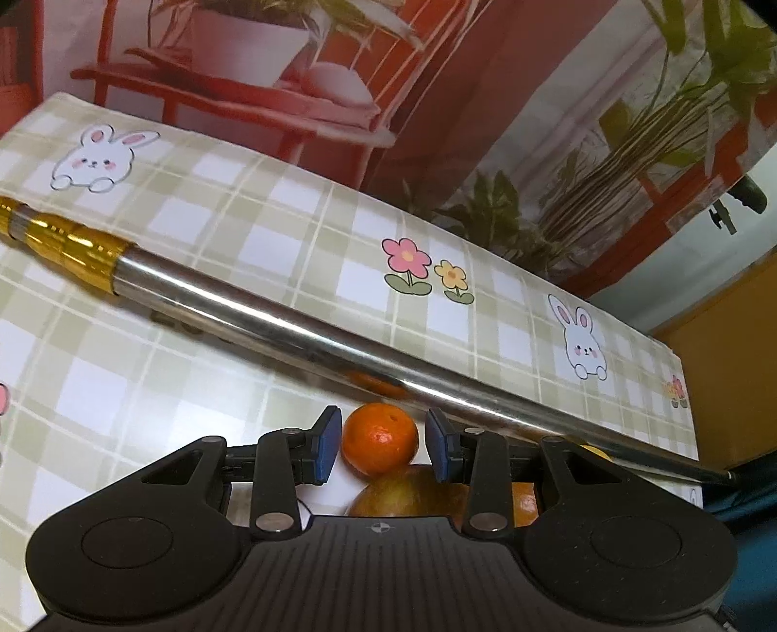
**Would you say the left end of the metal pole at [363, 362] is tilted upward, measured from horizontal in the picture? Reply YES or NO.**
YES

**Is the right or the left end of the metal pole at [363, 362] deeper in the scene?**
right

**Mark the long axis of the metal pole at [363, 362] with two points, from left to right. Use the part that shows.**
[6, 213] and [734, 479]

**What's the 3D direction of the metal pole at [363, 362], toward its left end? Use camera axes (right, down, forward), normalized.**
x=-0.89, y=-0.36, z=-0.26

